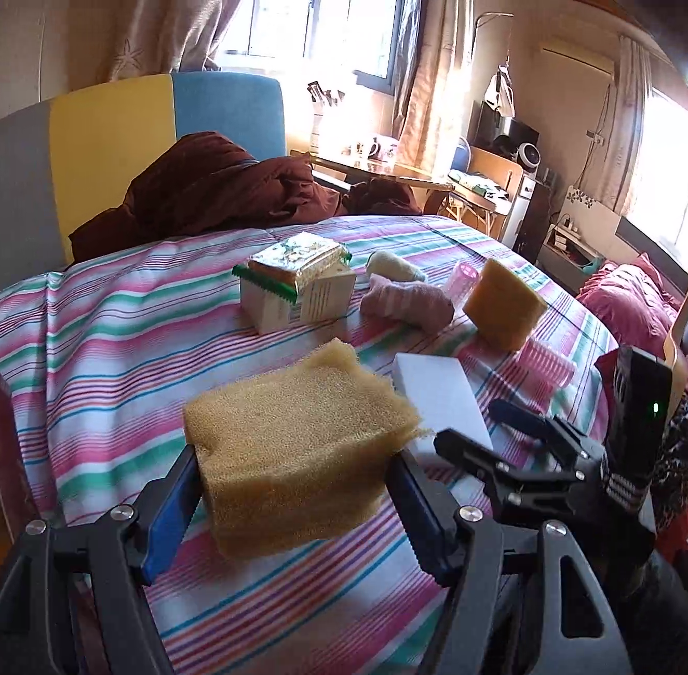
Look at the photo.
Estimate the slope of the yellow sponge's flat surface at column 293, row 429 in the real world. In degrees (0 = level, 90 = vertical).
11°
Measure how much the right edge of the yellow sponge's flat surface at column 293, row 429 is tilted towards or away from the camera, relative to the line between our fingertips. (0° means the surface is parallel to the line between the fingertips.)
4° towards the camera
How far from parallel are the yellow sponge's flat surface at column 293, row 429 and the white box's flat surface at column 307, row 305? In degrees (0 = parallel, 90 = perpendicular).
83°
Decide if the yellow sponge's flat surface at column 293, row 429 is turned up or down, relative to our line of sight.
up
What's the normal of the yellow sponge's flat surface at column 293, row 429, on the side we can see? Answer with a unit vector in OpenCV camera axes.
[0.03, -0.83, -0.55]
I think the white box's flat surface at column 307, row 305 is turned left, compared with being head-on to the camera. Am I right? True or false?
false
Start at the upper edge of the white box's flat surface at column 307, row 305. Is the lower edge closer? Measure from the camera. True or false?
false
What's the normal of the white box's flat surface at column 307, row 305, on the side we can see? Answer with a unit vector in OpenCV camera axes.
[0.56, 0.57, -0.61]
